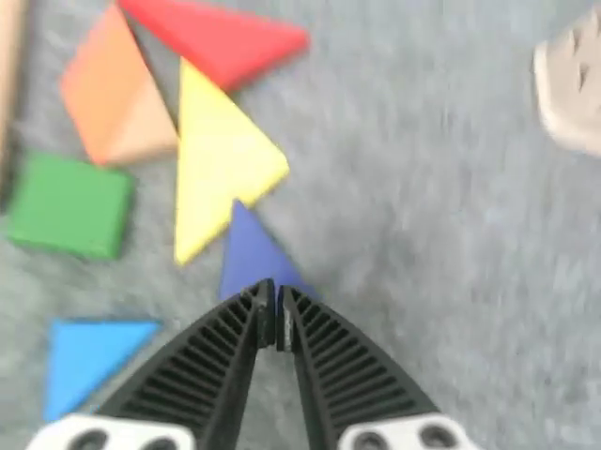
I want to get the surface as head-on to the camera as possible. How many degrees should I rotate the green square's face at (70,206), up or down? turn it down by 21°
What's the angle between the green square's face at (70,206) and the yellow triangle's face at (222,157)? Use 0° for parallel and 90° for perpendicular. 3°
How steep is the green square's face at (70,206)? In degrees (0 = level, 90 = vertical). 4°
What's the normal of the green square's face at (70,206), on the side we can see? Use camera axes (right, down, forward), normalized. (0.39, -0.32, -0.86)
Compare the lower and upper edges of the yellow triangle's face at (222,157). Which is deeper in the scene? upper
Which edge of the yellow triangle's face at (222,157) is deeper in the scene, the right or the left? right
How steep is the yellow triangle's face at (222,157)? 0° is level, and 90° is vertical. 2°
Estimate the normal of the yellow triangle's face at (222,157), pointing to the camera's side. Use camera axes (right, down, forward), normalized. (0.35, -0.29, -0.89)
